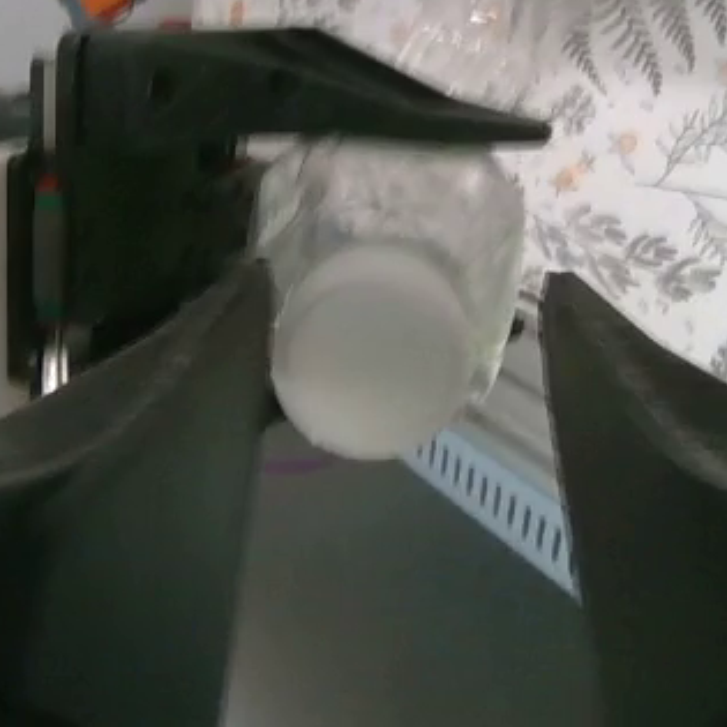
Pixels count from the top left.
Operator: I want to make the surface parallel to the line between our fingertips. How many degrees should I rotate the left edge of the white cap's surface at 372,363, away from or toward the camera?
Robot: turn it toward the camera by 2°
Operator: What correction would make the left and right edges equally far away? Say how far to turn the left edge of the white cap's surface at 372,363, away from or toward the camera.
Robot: turn it toward the camera by 5°
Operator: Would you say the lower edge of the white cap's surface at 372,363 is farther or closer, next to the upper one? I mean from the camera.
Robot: farther
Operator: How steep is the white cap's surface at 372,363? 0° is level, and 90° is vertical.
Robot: 49°
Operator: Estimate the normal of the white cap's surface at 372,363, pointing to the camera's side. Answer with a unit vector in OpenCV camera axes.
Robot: (-0.09, 0.35, -0.93)
